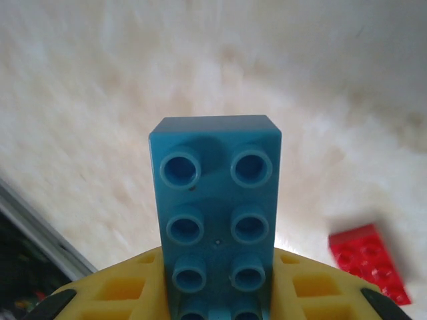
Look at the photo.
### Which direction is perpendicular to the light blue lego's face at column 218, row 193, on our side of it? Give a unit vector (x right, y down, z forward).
[-0.02, 0.27, -0.96]

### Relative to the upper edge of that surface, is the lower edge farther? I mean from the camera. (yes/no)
Yes.

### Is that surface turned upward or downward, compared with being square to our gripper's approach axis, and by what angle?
Up by 10°.

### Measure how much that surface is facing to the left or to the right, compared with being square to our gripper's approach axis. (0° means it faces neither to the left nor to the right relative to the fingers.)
Left by 1°.

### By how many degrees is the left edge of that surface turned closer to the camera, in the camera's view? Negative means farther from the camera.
0

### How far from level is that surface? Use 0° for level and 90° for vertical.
22°.

